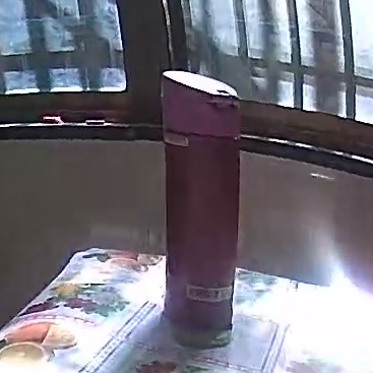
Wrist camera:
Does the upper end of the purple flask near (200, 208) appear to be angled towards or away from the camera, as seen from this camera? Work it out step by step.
Ends: upper (195, 71); lower (195, 348)
Axis, lower to upper (right, down, forward): (0.04, -0.99, -0.15)
Result: towards

